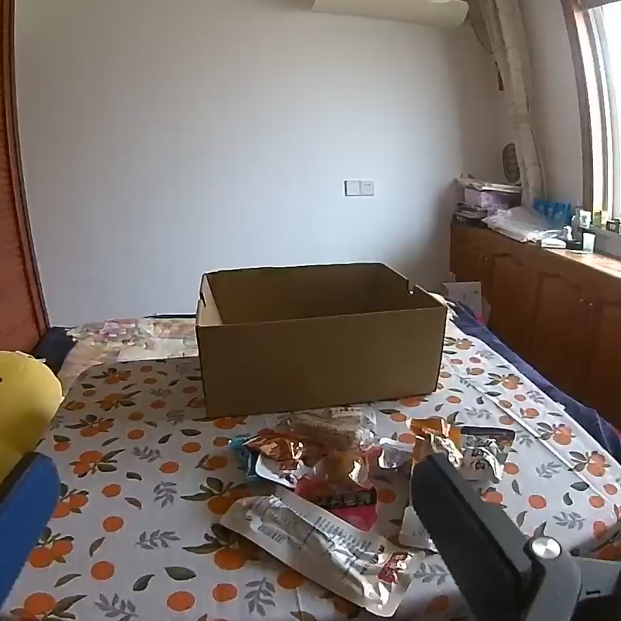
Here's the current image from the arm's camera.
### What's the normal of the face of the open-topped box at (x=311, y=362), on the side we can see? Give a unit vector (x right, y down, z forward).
(0.22, 0.37, -0.90)

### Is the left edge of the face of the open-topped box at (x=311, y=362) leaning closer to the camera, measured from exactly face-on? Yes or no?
yes

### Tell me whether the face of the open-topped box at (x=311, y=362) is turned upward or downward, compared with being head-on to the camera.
down

